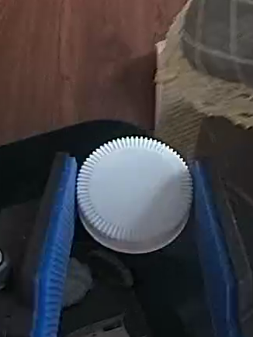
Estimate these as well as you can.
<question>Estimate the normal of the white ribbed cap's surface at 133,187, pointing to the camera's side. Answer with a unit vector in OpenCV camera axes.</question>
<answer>x=0.08, y=-0.36, z=-0.93</answer>
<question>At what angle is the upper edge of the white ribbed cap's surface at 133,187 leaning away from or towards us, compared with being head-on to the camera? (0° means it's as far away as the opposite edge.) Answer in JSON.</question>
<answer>{"direction": "away", "degrees": 19}</answer>
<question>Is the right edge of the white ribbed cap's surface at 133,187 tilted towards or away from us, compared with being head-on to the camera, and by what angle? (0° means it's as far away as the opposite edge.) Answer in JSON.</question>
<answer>{"direction": "away", "degrees": 5}</answer>
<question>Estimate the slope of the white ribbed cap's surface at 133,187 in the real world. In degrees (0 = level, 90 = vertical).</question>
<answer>2°</answer>
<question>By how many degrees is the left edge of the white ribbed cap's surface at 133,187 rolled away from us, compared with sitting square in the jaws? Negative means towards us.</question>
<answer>-4</answer>
